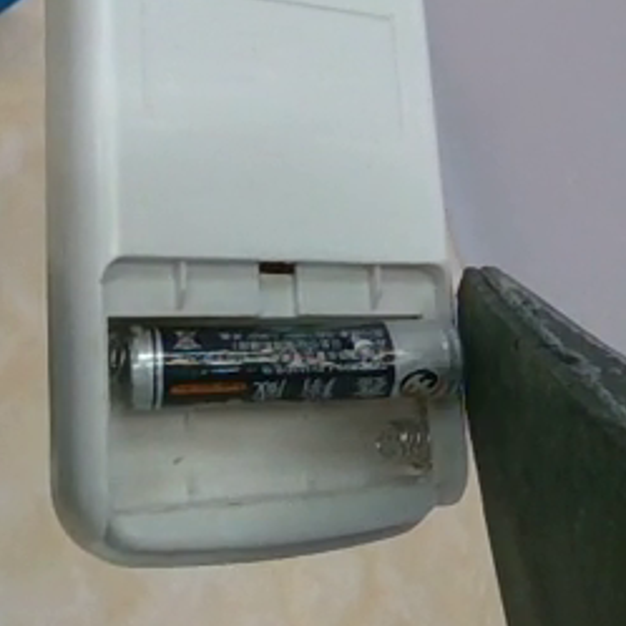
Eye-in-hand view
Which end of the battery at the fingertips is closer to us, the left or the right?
left

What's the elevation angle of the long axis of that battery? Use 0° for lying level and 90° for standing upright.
18 degrees

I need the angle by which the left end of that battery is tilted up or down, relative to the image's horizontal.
up by 1 degree

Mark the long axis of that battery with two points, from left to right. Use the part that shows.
(110, 359) and (458, 363)

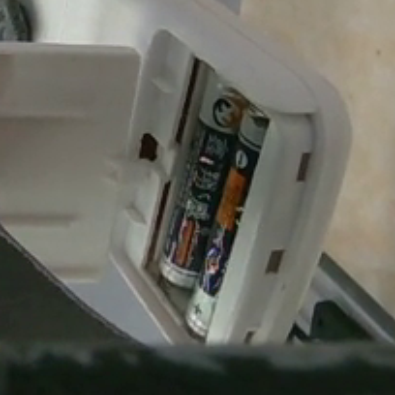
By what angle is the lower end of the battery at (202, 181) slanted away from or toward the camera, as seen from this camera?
away by 26 degrees

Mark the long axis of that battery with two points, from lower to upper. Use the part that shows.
(172, 284) and (232, 79)

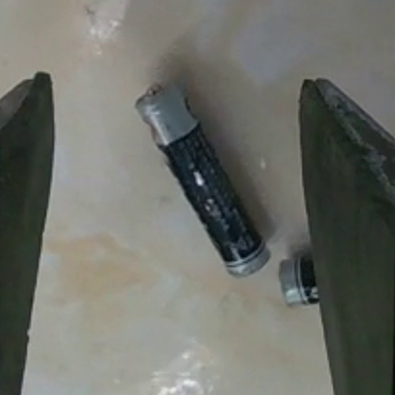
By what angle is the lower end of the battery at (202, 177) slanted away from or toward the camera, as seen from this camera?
away by 15 degrees

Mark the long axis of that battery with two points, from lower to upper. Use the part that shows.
(254, 272) and (152, 87)

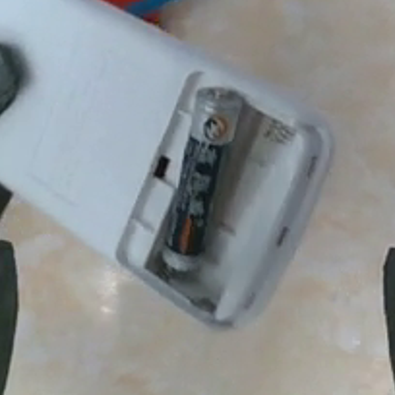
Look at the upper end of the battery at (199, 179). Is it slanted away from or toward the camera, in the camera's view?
toward

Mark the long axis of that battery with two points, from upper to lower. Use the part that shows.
(222, 87) and (176, 273)

